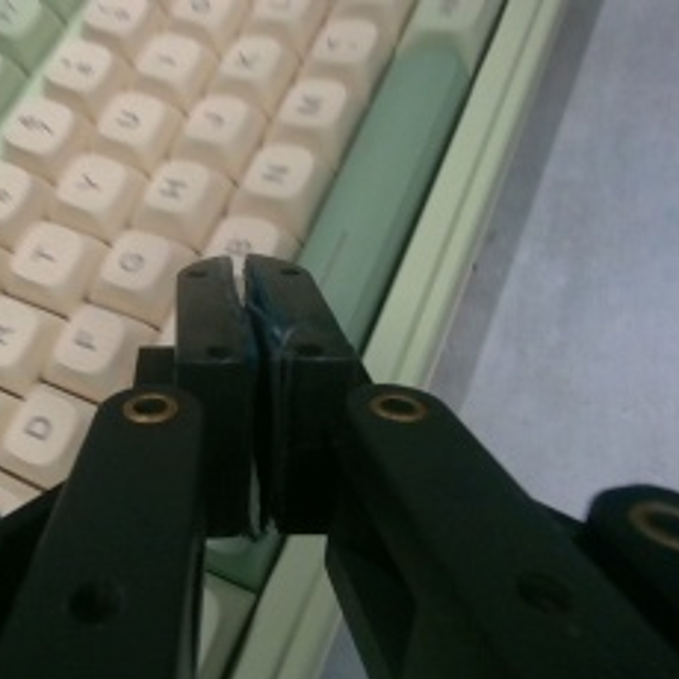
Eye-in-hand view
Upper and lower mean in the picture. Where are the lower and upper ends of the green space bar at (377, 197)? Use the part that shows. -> (324, 332) and (437, 44)
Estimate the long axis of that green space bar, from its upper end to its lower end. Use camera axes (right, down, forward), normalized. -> [-0.32, 0.85, -0.42]
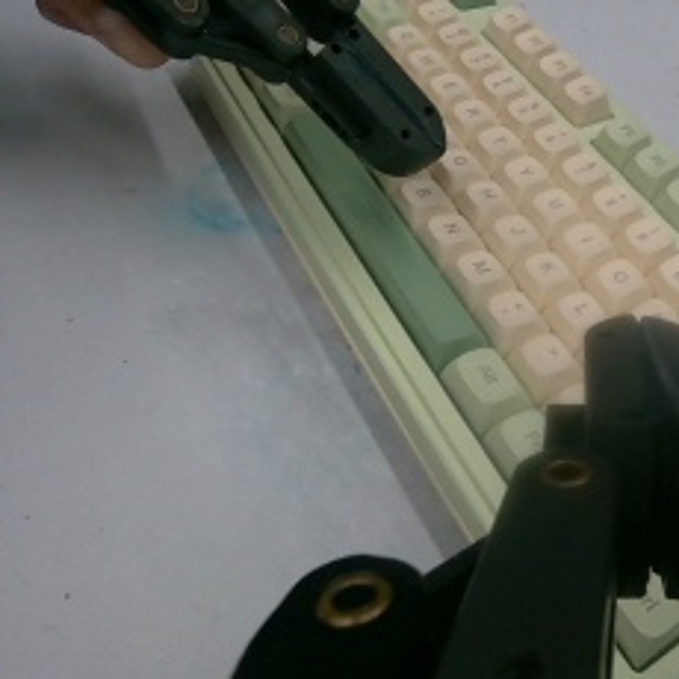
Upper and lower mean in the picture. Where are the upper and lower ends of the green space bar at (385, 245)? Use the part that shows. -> (297, 116) and (463, 359)
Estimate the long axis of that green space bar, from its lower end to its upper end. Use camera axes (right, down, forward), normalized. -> [-0.39, -0.71, 0.59]
